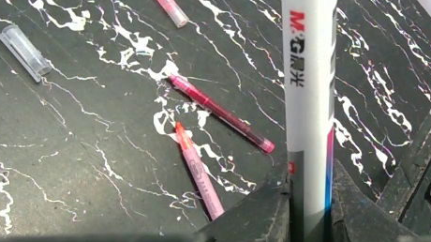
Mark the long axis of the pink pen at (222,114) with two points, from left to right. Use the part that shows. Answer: (170,75) and (272,150)
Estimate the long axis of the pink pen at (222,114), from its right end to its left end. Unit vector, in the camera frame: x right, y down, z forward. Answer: (-0.80, -0.59, -0.07)
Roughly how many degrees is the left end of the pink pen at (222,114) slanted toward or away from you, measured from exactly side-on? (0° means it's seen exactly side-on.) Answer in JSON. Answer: {"direction": "toward", "degrees": 5}
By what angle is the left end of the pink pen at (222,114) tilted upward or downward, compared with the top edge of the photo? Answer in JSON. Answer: {"direction": "up", "degrees": 36}
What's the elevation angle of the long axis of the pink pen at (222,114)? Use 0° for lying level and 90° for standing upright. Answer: 0°.
